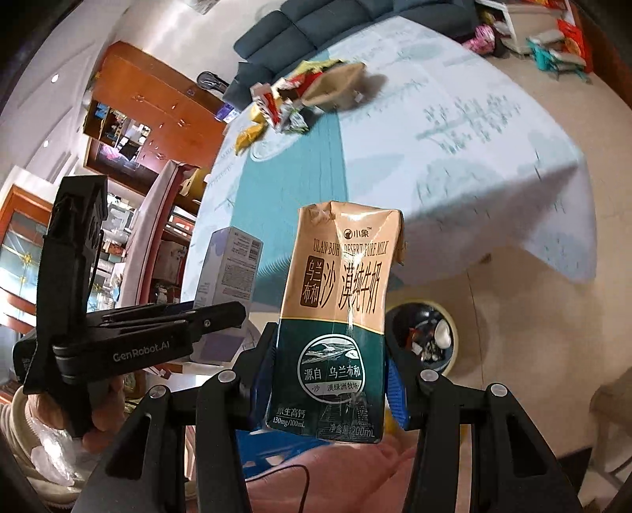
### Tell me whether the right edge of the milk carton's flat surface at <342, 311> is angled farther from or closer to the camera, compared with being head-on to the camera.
closer to the camera

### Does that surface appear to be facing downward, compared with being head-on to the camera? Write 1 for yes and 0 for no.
0

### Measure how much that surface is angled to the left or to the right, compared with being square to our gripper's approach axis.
14° to the left

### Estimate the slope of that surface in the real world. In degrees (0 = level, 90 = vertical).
24°

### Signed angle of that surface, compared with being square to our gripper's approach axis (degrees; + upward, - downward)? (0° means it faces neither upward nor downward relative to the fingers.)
33

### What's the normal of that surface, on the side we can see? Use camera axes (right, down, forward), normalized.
[-0.25, -0.36, -0.90]

